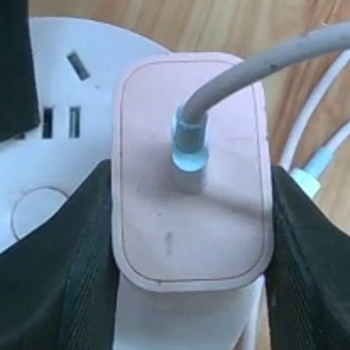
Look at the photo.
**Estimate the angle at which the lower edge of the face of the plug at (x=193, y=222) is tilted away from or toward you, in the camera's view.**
4 deg toward

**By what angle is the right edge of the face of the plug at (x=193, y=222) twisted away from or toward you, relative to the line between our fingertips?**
1 deg away

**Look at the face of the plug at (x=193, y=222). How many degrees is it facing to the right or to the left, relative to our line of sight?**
0 deg

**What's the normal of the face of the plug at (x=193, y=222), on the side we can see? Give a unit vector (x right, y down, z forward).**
(-0.02, -0.14, -0.99)

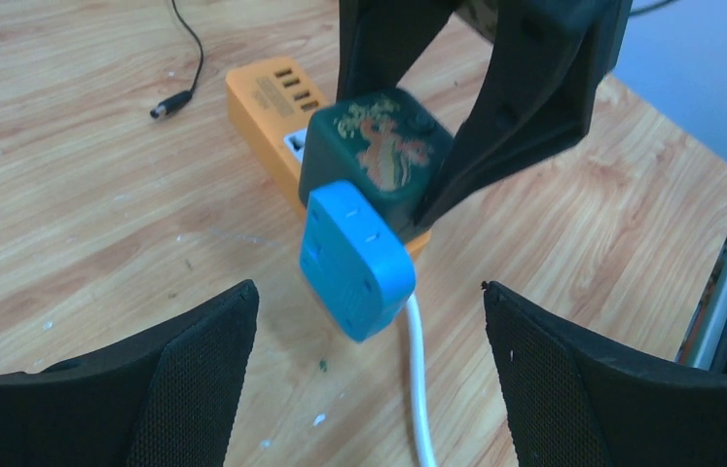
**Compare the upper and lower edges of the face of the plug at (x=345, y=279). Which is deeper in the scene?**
lower

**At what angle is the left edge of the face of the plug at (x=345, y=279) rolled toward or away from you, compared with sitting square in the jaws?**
48 deg away

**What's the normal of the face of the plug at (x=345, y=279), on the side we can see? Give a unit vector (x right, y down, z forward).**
(-0.76, 0.37, -0.53)

